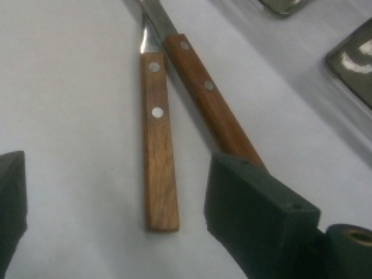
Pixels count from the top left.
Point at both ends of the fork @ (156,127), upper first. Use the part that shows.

(148,19) and (163,231)

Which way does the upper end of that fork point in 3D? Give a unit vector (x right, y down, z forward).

x=-0.09, y=-0.95, z=0.28

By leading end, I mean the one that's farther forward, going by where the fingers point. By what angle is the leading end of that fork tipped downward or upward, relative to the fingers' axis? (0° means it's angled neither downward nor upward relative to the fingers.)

57° up

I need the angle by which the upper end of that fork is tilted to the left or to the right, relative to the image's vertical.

4° left

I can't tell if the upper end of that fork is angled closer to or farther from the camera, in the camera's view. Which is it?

farther

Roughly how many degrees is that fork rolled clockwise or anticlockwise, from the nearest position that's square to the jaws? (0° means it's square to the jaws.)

1° anticlockwise

